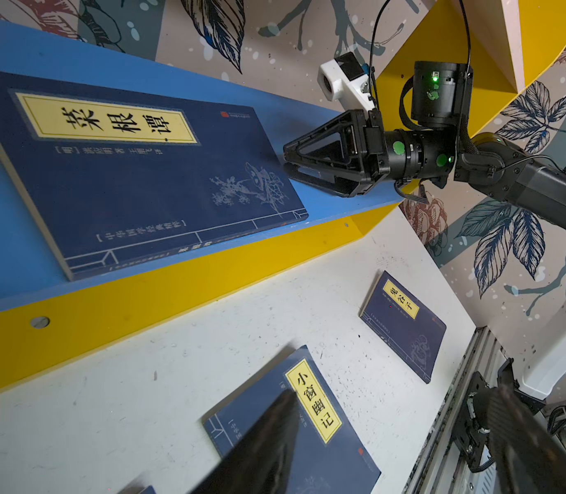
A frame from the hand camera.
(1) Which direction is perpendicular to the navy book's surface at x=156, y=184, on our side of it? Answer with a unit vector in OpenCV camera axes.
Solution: x=0.50, y=-0.49, z=-0.71
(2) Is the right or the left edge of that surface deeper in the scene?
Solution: the right edge
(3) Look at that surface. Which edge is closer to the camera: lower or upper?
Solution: the lower edge
